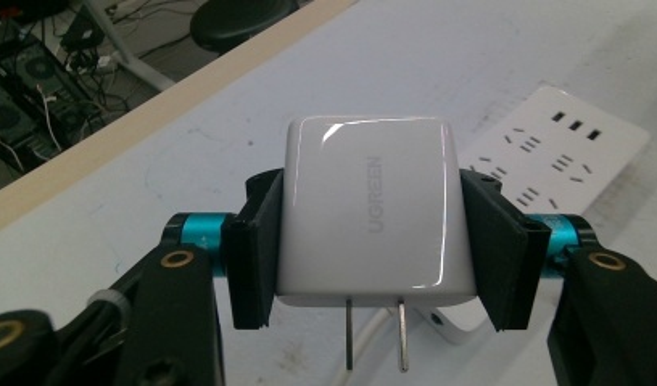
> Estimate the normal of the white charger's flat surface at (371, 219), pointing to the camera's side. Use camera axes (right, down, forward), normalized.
(-0.12, -0.37, -0.92)
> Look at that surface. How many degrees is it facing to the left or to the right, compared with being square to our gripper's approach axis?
left by 7 degrees
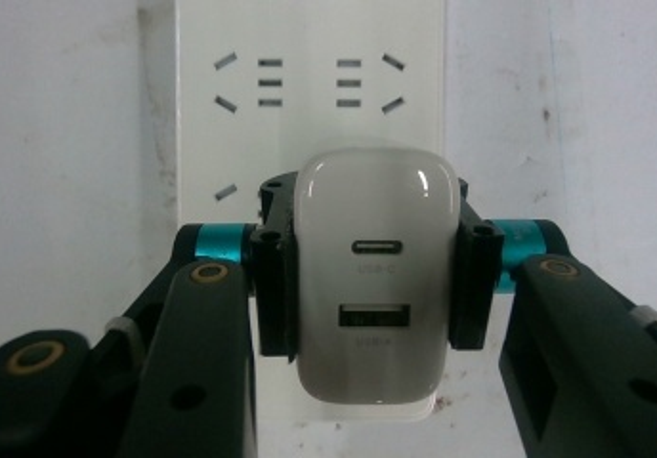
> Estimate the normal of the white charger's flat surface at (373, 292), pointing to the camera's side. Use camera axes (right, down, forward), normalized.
(-0.02, 0.17, -0.99)
